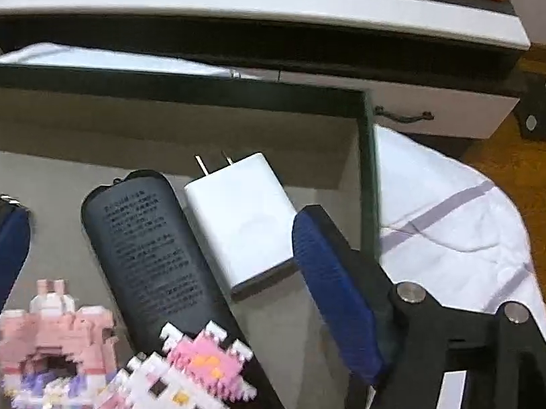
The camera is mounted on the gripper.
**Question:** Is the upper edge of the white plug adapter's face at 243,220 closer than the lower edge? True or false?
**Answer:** false

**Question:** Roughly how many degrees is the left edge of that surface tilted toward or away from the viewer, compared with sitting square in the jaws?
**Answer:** away from the viewer by 10 degrees

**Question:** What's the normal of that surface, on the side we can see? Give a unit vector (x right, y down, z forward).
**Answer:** (0.07, -0.34, -0.94)

